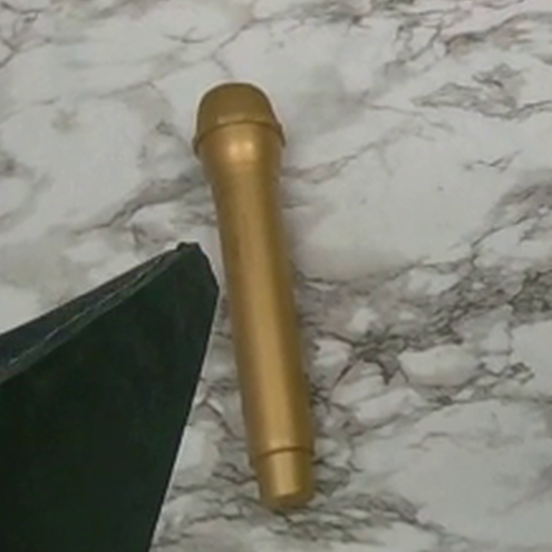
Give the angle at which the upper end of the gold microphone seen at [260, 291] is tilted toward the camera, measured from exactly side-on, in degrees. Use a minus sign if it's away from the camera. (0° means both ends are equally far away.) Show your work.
Ends: upper [230, 83]; lower [292, 506]
Axis, lower to upper (right, down, forward): (-0.15, -0.89, 0.43)
Result: -26

